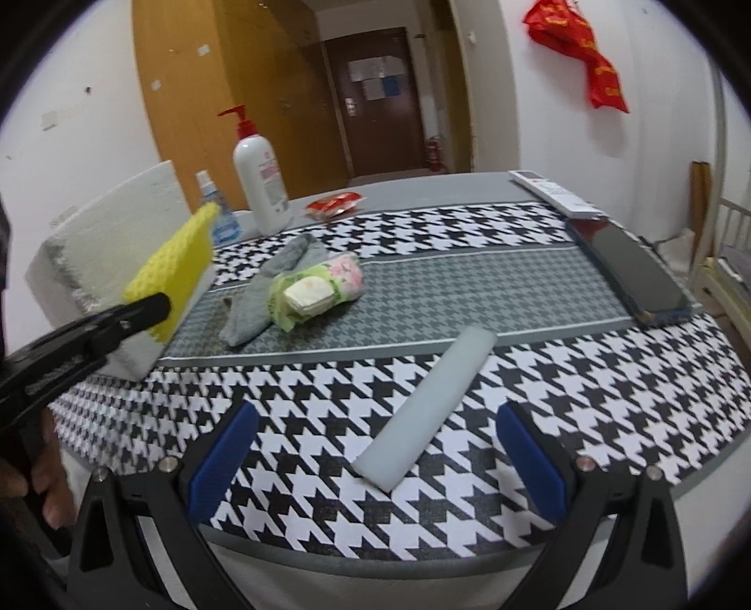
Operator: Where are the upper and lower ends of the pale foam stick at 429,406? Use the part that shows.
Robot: 484,327 and 368,482
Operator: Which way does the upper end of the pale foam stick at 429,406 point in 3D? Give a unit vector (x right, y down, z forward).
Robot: [0.63, -0.57, 0.53]
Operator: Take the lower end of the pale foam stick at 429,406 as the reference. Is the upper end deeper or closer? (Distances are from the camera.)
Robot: deeper
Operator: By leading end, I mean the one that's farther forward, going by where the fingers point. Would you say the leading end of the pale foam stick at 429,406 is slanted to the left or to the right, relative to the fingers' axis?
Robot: right
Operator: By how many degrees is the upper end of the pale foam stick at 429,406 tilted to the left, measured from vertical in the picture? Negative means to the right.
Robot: -37
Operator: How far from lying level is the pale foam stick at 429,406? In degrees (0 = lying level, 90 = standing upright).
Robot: 0 degrees
